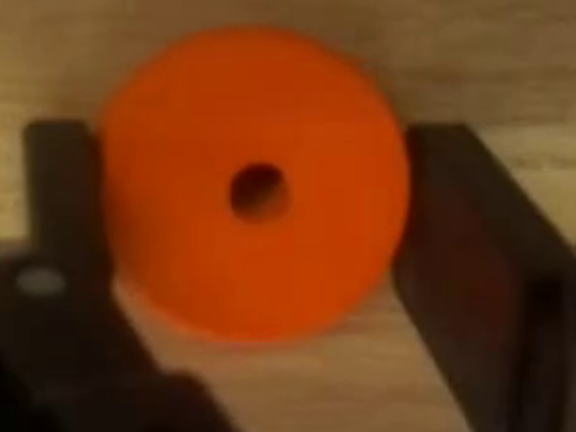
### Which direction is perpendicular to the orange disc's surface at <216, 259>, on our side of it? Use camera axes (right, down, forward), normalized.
(0.15, 0.17, -0.97)

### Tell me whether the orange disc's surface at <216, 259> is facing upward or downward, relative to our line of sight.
Down.

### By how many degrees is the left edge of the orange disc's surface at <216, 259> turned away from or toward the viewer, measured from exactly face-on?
6 degrees toward.

